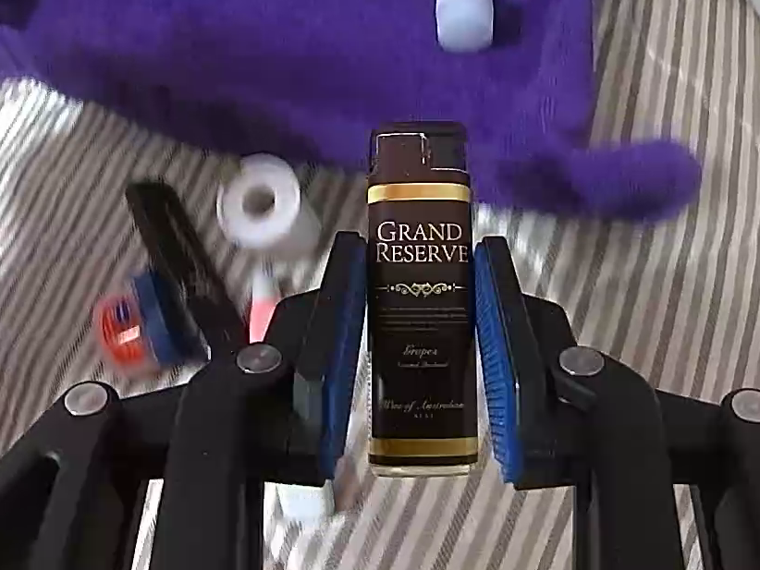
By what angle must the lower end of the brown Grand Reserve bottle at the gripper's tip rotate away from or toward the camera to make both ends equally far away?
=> turn it away from the camera by 5°
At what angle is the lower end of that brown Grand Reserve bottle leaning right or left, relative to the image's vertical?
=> left by 1°
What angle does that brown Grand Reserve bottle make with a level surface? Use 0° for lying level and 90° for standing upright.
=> 7°
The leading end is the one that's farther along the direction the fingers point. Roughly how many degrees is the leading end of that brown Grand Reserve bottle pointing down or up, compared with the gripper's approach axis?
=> up by 51°
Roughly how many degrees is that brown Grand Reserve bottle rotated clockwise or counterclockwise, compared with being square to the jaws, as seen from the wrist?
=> clockwise by 1°
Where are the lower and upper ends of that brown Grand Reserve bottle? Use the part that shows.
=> x=417, y=475 and x=424, y=122
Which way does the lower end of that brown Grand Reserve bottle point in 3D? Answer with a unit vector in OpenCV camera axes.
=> (-0.04, 0.99, -0.10)
